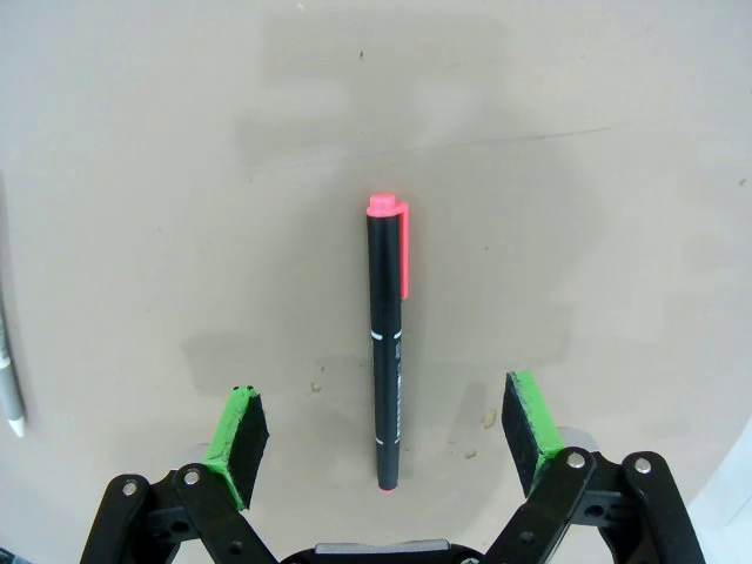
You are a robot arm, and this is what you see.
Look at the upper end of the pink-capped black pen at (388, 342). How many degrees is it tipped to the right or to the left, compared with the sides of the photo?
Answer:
0 degrees.
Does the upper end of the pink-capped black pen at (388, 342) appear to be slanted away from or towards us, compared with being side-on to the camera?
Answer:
Towards.
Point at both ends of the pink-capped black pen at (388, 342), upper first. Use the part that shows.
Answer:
(386, 194) and (388, 490)
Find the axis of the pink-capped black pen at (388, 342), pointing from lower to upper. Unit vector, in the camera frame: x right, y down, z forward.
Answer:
[-0.02, -0.92, -0.39]
